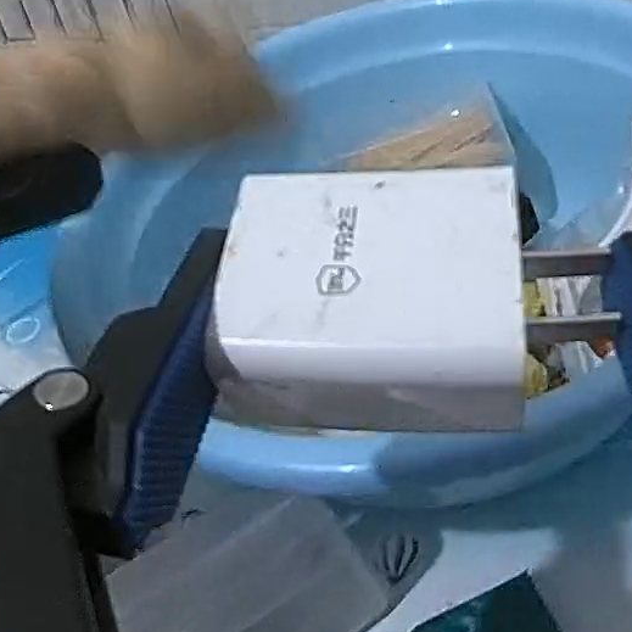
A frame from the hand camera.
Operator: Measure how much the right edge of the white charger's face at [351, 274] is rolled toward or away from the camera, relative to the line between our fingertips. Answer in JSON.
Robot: {"direction": "toward", "degrees": 3}
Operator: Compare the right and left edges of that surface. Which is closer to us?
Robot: right
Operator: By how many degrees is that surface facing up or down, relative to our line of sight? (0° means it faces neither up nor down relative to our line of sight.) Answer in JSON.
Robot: {"direction": "up", "degrees": 32}
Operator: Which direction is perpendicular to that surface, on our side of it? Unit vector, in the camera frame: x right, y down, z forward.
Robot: (-0.17, -0.48, -0.86)
